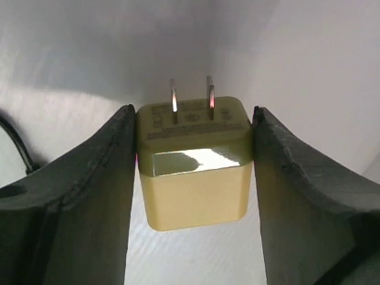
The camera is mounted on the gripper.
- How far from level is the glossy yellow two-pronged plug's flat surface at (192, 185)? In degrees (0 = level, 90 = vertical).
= 13°
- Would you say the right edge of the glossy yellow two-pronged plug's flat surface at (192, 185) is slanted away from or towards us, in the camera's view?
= away
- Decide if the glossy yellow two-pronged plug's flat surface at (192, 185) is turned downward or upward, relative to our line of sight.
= down
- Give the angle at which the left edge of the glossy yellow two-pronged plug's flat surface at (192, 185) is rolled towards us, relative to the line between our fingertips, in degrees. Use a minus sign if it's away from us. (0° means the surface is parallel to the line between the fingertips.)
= 9
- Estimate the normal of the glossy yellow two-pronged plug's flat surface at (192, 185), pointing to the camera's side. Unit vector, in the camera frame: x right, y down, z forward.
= x=0.13, y=0.66, z=-0.74
